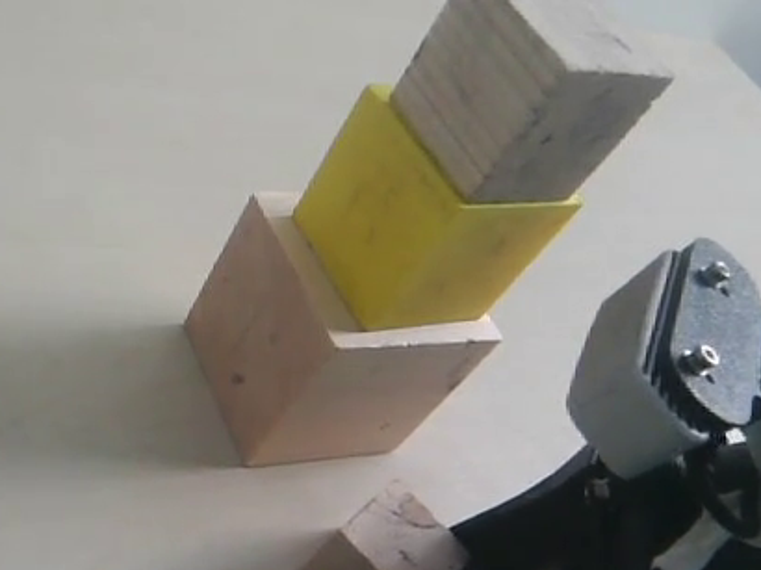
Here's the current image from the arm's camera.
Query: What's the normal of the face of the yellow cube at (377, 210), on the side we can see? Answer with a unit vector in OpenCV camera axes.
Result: x=-0.73, y=0.05, z=-0.68
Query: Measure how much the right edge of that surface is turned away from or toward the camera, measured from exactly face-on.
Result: Toward the camera by 47°.
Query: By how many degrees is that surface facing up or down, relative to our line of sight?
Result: Down by 1°.
